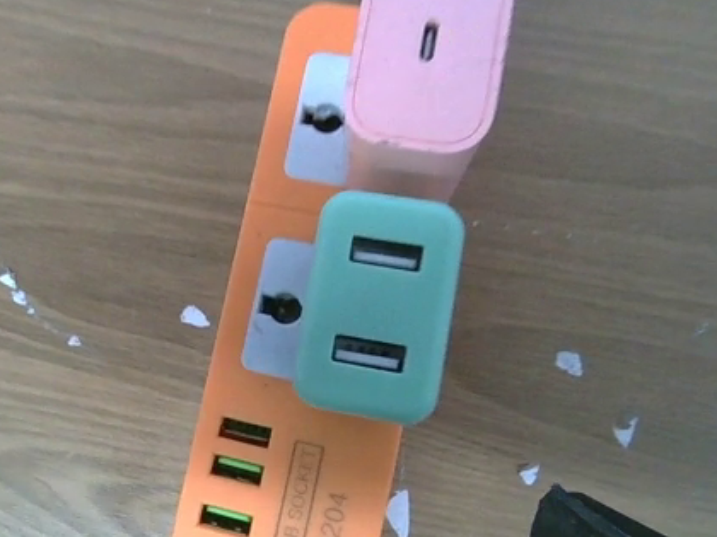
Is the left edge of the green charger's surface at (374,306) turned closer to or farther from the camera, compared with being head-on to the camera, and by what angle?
3 deg closer
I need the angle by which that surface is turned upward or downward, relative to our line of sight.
8 deg up
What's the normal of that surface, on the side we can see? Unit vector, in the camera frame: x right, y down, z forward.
x=0.03, y=-0.19, z=-0.98
